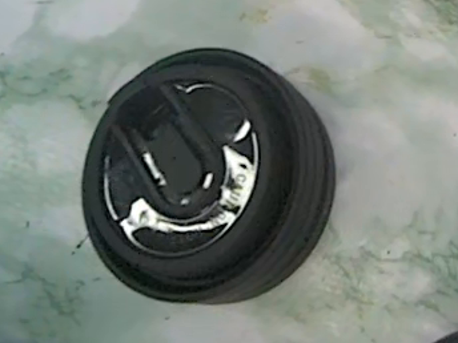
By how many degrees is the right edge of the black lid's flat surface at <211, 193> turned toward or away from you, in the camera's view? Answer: Toward by 21 degrees
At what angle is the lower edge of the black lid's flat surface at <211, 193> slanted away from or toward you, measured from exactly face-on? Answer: Toward by 6 degrees
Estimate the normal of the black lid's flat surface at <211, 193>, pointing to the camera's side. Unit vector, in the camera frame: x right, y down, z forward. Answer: x=-0.34, y=-0.12, z=-0.93
